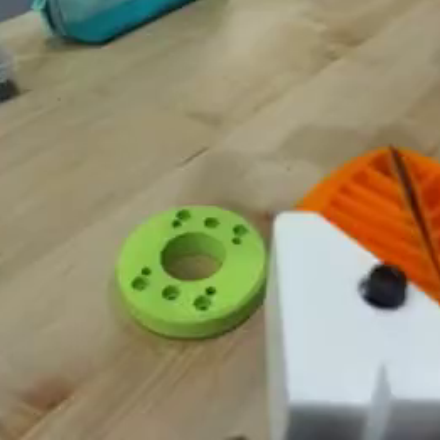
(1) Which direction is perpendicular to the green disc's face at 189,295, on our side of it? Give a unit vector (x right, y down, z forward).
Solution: x=-0.04, y=-0.70, z=-0.72
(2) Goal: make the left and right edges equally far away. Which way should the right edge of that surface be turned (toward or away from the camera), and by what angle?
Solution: turn it away from the camera by 5°
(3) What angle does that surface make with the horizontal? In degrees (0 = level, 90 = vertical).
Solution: 1°
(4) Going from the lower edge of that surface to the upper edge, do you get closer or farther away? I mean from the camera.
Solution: farther away
